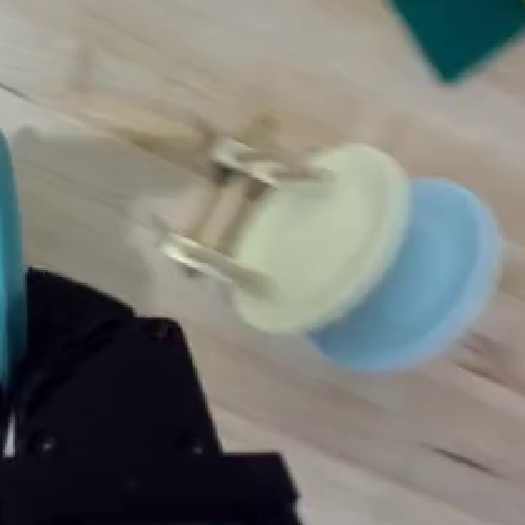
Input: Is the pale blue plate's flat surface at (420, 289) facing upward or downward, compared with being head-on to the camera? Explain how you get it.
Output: Normal (right, down, forward): x=-0.72, y=-0.41, z=-0.56
Result: Up
